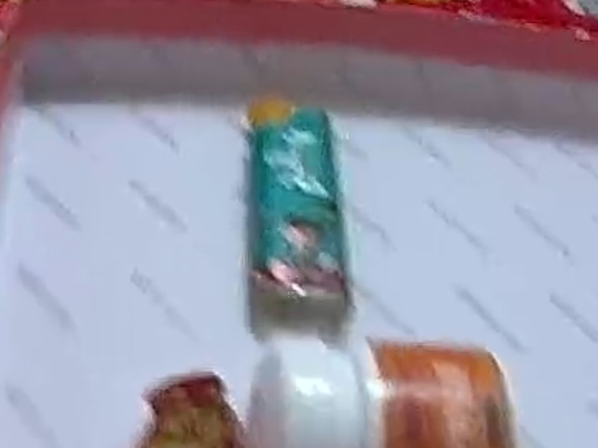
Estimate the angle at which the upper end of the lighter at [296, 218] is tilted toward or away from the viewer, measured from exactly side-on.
50 deg away.

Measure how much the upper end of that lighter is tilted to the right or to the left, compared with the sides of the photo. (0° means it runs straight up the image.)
4 deg left.

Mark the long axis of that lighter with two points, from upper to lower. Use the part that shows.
[286, 101] and [304, 335]

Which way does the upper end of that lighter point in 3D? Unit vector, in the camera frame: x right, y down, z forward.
(-0.05, -0.66, 0.75)

